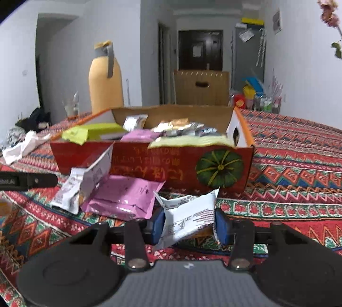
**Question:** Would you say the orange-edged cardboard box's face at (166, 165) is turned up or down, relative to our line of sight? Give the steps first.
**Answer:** Normal (right, down, forward): (-0.23, 0.50, -0.84)
Result: down

